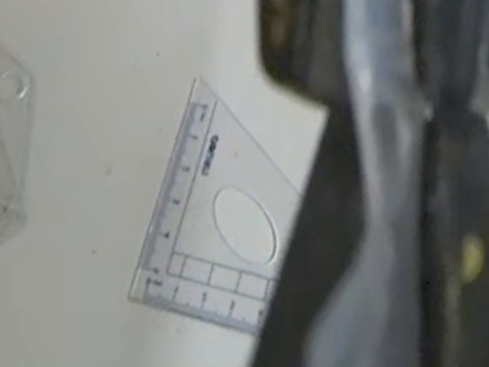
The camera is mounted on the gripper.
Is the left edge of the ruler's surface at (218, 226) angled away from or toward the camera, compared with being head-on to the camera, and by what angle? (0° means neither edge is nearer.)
7 degrees away from the camera

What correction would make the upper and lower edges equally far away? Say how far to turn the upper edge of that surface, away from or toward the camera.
turn it 10 degrees toward the camera

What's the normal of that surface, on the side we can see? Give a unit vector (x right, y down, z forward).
x=-0.10, y=-0.20, z=-0.97

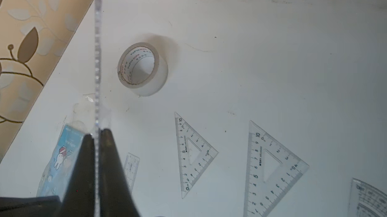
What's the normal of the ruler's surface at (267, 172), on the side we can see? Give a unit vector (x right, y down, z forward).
x=-0.27, y=-0.26, z=-0.93

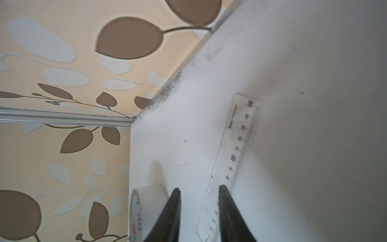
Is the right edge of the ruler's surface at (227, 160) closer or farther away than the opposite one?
closer

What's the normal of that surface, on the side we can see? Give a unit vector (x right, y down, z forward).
x=-0.82, y=-0.07, z=-0.57

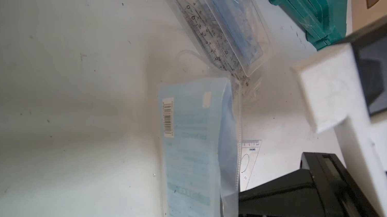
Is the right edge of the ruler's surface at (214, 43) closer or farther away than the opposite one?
farther away

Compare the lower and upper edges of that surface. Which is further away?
the upper edge

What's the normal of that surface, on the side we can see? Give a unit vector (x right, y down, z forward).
x=0.44, y=-0.20, z=-0.88

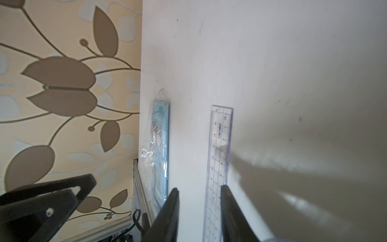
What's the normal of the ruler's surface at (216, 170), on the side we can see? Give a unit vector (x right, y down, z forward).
x=-0.84, y=0.05, z=-0.54

